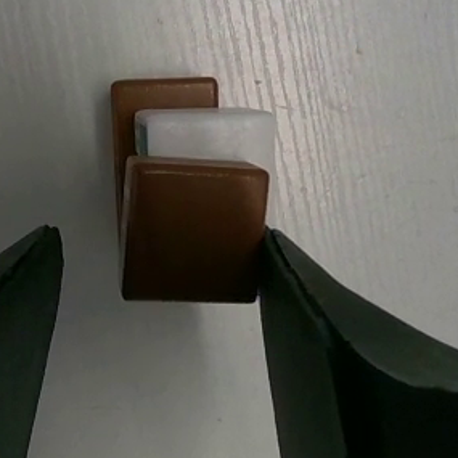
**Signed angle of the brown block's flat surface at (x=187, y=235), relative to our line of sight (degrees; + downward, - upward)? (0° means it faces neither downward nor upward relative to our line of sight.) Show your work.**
Normal (right, down, forward): (0.06, 0.35, -0.94)
Result: 21

